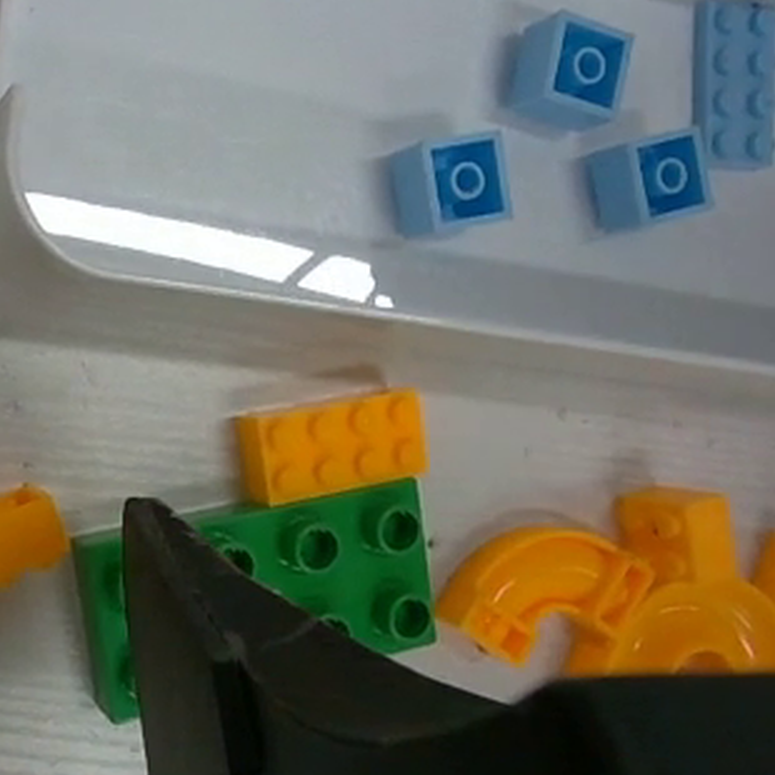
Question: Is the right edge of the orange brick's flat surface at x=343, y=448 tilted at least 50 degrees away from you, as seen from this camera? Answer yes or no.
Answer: No.

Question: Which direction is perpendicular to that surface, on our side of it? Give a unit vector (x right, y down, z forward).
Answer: x=0.51, y=0.01, z=-0.86

